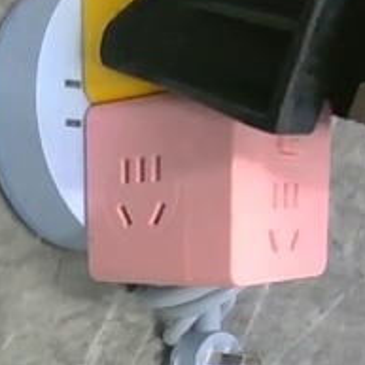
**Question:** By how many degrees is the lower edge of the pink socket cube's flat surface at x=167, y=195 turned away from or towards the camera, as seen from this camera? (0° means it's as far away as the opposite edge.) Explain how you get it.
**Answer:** Normal (right, down, forward): (-0.58, -0.01, -0.81)
Result: 0°

